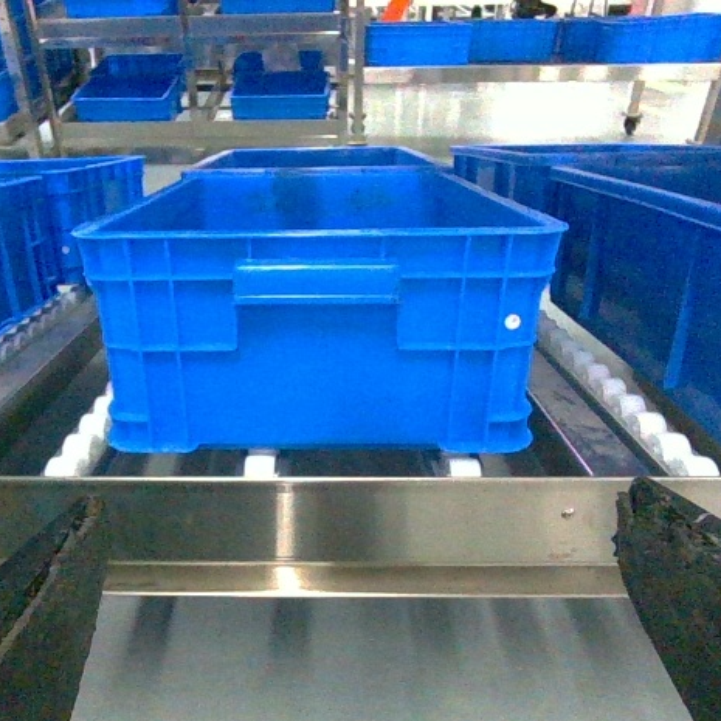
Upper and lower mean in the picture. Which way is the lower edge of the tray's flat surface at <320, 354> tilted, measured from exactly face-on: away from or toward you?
away
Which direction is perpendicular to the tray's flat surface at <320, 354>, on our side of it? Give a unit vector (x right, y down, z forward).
x=0.05, y=0.42, z=-0.91
